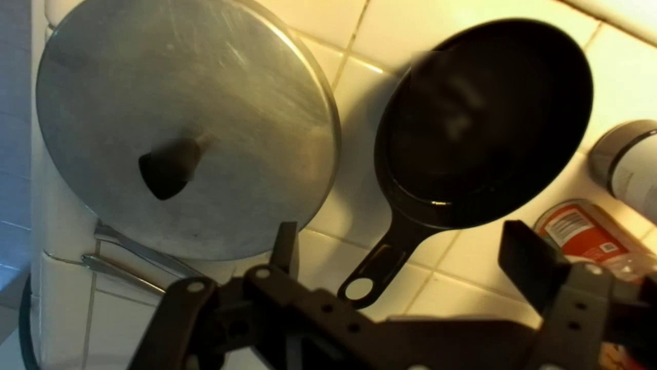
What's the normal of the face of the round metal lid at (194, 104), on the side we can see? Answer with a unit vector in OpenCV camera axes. x=-0.01, y=0.48, z=-0.88
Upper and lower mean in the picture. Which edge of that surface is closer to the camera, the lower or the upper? Upper
